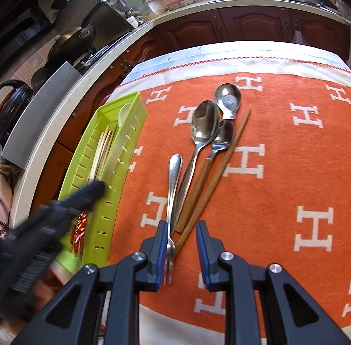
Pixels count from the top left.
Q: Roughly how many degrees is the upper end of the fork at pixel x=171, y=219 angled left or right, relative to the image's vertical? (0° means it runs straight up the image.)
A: Right by 2 degrees.
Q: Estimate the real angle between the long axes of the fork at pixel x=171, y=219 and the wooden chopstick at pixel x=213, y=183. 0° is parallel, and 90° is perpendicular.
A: 31 degrees.
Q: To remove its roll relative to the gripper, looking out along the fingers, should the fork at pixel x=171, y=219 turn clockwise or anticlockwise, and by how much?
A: Turn it anticlockwise by 2 degrees.
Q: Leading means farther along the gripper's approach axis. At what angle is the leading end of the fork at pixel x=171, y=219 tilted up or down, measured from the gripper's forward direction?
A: Up by 52 degrees.
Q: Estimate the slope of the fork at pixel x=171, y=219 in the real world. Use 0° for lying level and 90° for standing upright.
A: 1 degree.
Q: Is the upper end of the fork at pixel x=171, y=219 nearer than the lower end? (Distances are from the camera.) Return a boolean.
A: False
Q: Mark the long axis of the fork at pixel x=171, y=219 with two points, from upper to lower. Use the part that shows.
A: x=174, y=154 and x=168, y=285
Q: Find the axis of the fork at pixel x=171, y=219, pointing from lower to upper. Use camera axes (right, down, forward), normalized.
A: x=0.04, y=-0.90, z=0.44
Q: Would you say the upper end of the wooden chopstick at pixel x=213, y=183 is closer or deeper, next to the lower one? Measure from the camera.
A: Deeper.
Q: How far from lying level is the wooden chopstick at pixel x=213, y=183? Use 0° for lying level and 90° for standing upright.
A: 0 degrees.
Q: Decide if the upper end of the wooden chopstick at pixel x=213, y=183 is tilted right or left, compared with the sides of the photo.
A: Right.
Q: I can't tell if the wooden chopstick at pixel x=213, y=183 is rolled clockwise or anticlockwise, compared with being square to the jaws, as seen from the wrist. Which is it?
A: Clockwise.
